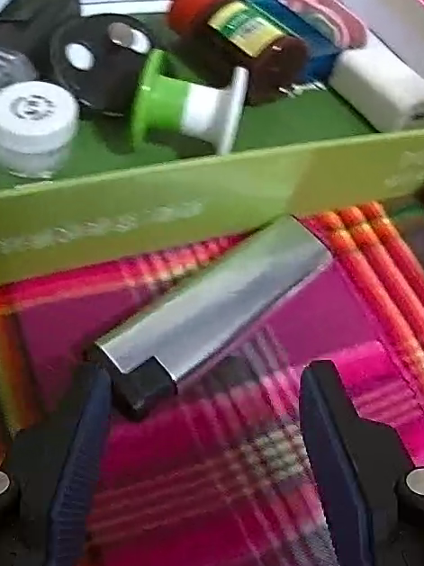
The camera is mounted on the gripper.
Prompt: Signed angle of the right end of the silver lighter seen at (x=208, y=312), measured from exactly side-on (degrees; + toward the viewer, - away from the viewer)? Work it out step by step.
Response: Ends: right (x=312, y=229); left (x=103, y=393)
Axis, left to right (right, down, forward): (0.68, -0.51, 0.52)
Result: -31

